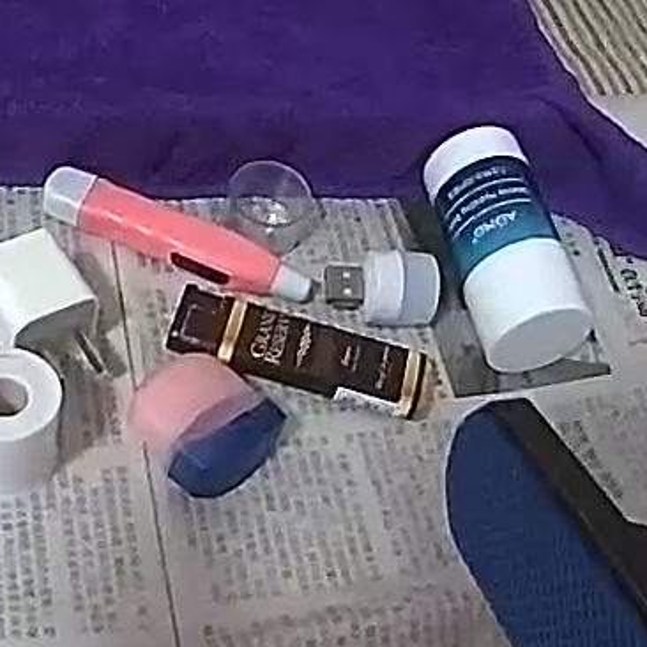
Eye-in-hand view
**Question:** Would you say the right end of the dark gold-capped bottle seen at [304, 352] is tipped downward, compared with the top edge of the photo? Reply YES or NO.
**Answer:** YES

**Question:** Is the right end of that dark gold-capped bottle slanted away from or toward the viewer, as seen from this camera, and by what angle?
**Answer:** 5° away from the viewer

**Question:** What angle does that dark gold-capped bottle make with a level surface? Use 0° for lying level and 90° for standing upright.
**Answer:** 0°

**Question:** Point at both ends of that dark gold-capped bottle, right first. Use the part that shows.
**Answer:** [436, 389] and [171, 313]

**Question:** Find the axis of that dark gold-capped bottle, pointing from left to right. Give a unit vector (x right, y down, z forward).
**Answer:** x=0.95, y=0.28, z=0.10

